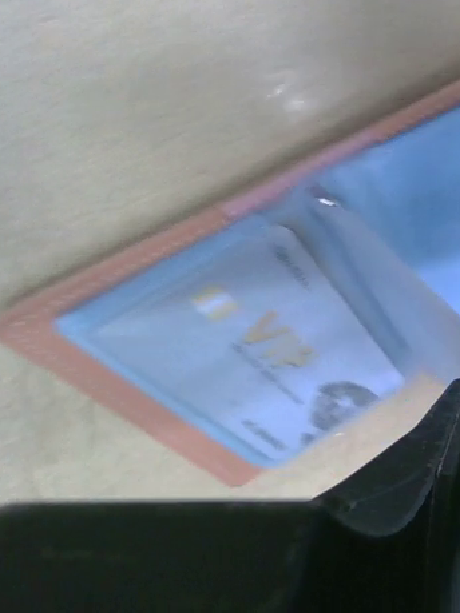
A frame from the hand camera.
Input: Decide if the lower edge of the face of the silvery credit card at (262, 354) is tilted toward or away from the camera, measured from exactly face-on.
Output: away
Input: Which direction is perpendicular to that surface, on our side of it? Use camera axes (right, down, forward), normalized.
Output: x=0.14, y=0.57, z=-0.81
